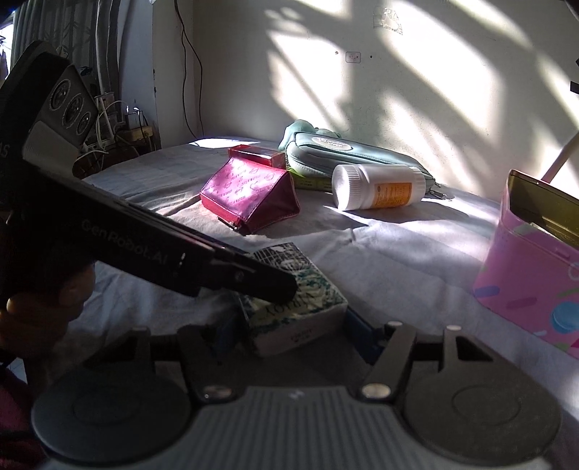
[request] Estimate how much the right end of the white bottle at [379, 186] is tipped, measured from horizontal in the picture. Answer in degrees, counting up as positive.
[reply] 4
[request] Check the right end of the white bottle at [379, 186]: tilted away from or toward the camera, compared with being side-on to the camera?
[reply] away
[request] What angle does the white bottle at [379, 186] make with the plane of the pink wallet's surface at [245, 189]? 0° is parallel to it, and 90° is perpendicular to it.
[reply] 30 deg
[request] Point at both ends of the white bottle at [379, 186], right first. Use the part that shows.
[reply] [425, 184] and [332, 190]
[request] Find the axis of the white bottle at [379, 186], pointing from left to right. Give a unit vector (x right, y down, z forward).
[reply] x=0.98, y=-0.14, z=0.16
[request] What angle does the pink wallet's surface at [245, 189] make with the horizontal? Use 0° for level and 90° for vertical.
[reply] 37 deg
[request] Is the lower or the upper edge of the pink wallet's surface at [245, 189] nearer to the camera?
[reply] lower
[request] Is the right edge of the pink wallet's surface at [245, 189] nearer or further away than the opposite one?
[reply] nearer
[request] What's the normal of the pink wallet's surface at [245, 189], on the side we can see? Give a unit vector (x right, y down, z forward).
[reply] x=-0.45, y=-0.47, z=-0.76
